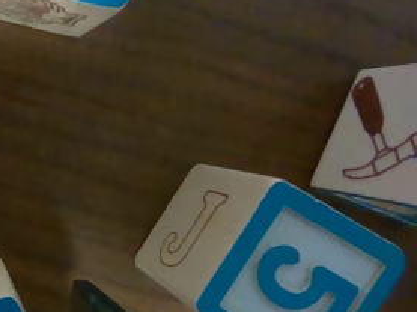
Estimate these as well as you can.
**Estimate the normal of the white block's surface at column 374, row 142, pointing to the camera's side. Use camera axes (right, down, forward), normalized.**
x=-0.83, y=-0.33, z=-0.45

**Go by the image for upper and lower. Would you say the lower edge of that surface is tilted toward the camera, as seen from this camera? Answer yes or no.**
Yes

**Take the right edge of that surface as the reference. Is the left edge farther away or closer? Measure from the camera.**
Farther away

